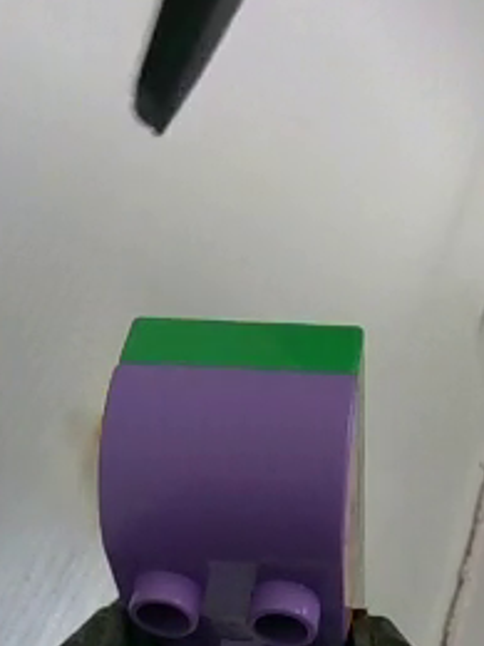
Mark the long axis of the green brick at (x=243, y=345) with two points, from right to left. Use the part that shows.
(x=361, y=352) and (x=123, y=338)
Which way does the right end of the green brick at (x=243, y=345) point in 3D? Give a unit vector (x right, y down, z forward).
(0.98, 0.05, -0.18)
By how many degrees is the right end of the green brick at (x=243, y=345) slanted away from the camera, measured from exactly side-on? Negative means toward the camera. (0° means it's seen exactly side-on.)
-10
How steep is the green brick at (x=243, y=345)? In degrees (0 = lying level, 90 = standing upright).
47°.
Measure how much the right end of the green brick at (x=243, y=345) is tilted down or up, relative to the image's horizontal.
3° down.
